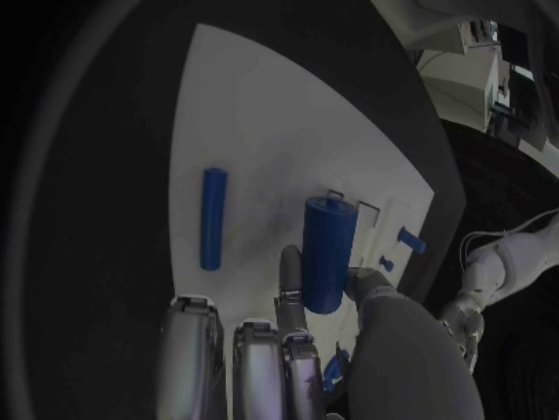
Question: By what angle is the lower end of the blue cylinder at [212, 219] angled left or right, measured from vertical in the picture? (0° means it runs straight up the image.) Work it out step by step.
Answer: Ends: lower [211, 270]; upper [216, 168]
Result: 3° left

